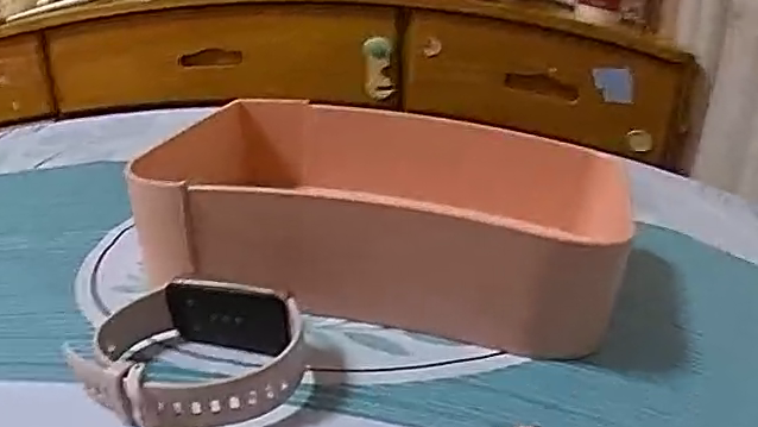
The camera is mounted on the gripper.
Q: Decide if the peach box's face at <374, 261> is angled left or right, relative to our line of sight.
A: left
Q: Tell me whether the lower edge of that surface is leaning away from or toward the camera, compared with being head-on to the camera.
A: away from the camera
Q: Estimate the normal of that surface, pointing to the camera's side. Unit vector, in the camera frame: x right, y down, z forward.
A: [-0.23, 0.38, -0.90]
